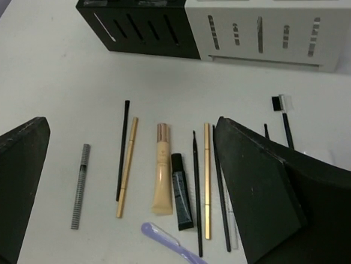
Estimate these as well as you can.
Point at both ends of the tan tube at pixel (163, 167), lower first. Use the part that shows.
(162, 214) and (163, 123)
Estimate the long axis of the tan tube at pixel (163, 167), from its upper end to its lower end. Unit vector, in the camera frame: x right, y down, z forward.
(0.00, 0.95, -0.32)
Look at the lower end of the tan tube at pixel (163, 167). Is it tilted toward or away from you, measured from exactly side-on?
Toward me
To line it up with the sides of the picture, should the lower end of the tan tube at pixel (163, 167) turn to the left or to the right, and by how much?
Turn it to the right by 1 deg
